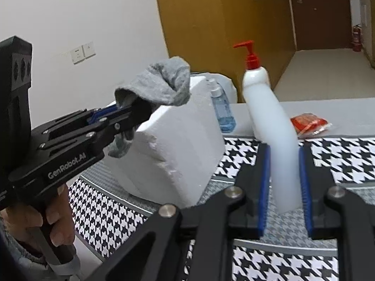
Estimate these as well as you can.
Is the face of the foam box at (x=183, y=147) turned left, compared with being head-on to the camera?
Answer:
no
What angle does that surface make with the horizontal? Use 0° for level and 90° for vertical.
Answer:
90°
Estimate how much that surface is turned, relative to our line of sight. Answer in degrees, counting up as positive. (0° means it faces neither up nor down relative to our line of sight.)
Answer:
-5
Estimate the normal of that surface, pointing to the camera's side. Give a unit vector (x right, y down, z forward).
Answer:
[0.80, 0.04, -0.60]
